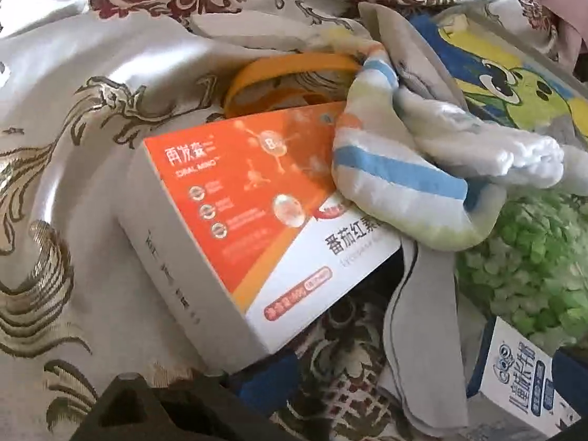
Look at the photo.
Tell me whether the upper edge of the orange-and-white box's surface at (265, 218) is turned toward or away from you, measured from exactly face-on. away
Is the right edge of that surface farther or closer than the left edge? farther
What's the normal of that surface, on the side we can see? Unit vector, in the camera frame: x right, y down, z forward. (0.51, -0.48, -0.71)
